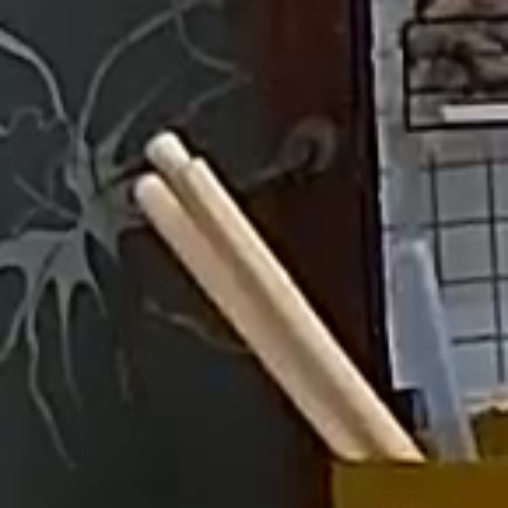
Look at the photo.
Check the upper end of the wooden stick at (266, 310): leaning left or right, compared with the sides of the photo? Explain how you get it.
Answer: Ends: upper (143, 147); lower (392, 472)
Result: Left.
